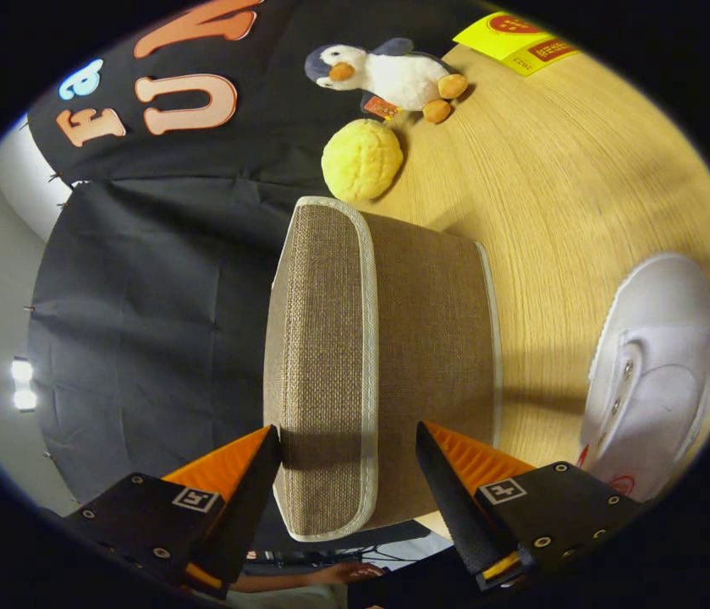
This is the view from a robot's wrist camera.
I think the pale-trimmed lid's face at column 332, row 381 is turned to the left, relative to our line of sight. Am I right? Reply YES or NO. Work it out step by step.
Normal (right, down, forward): x=0.27, y=-0.26, z=-0.93
Result: NO
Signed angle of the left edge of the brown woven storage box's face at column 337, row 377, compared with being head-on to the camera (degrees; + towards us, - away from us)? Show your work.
Normal (right, down, forward): x=0.28, y=-0.26, z=-0.92
Result: 13
